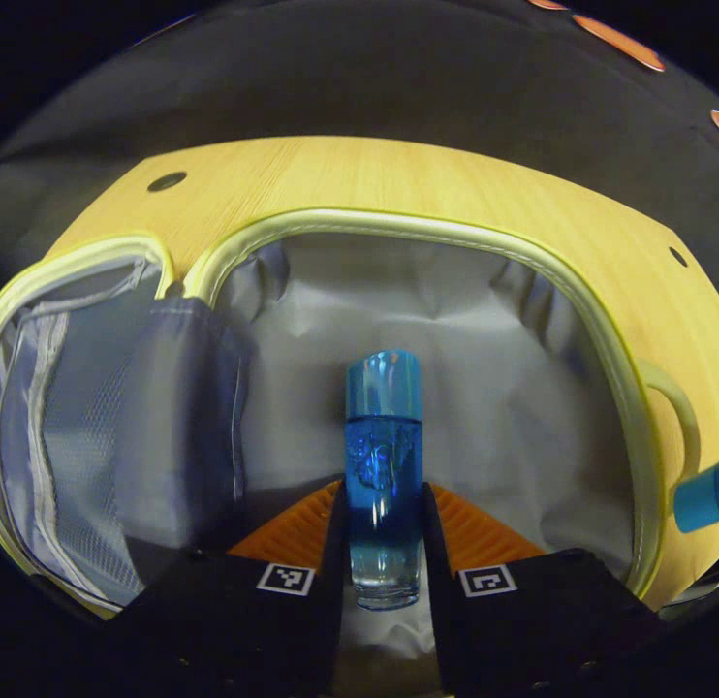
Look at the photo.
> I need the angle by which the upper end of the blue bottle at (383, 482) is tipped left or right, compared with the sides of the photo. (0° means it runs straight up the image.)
left by 2°
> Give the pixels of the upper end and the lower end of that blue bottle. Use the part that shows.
(380, 351) and (388, 610)
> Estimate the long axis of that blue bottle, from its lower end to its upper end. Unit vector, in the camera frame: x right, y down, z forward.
(0.00, -0.93, 0.37)
